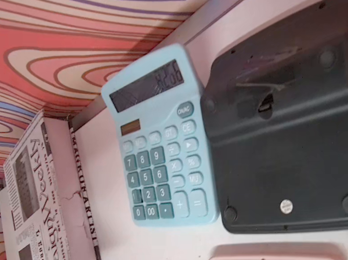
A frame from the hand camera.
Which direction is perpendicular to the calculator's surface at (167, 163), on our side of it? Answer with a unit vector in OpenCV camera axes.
[-0.67, -0.01, -0.74]
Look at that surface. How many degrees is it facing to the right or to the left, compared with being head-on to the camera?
left by 44 deg
